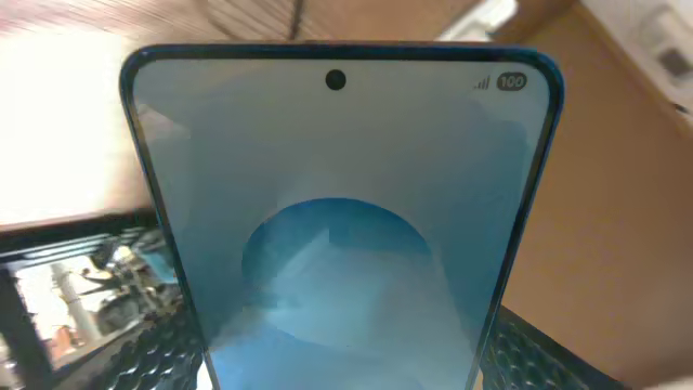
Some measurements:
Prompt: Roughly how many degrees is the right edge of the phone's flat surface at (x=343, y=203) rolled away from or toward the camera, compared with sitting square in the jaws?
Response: 2° toward.

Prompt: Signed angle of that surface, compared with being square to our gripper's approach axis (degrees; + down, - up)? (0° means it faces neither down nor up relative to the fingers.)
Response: 2

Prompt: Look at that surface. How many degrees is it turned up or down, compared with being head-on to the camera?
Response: 30° down.

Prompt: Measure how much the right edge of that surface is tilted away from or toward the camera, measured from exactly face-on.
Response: 3° toward.

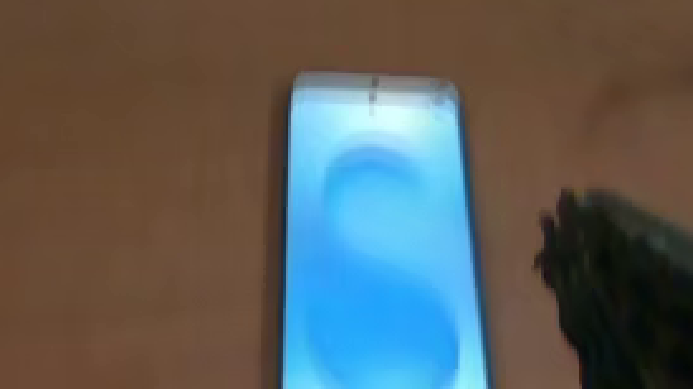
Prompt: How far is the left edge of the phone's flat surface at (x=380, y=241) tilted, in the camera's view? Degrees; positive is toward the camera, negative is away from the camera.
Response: 6

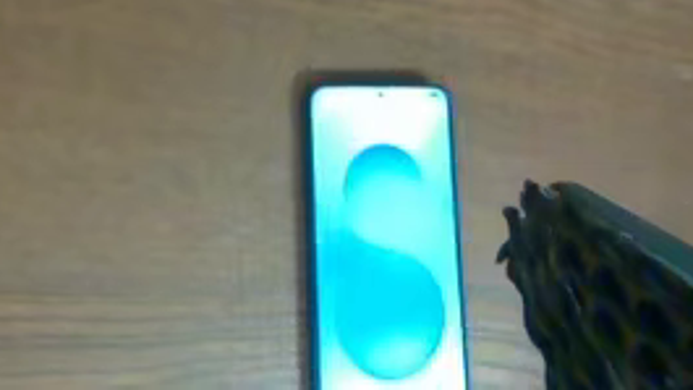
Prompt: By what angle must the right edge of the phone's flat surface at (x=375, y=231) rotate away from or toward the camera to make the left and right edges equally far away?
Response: Turn it 27° toward the camera.

